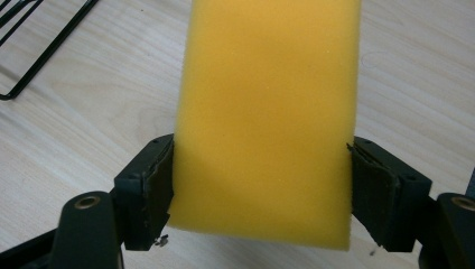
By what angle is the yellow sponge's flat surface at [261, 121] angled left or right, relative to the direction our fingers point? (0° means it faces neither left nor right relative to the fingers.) 4° left
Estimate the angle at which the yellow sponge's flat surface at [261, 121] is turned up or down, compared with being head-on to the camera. 7° up
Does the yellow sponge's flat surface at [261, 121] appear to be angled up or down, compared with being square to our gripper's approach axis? up
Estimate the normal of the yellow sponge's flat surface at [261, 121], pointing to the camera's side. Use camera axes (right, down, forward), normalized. [-0.05, -0.06, -1.00]
